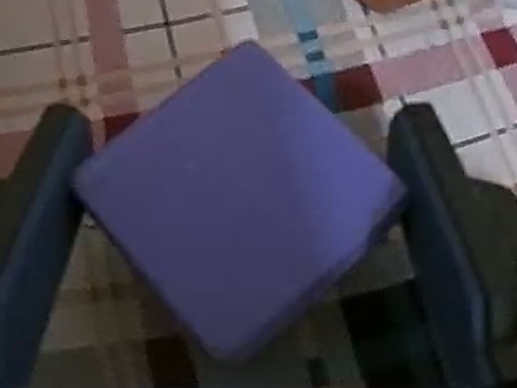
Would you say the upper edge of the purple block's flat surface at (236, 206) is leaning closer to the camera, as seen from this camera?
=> No.
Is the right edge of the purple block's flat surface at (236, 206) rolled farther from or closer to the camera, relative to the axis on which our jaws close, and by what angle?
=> Closer by 3 degrees.
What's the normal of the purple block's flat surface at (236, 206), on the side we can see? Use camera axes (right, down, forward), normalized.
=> (-0.01, -0.30, -0.95)
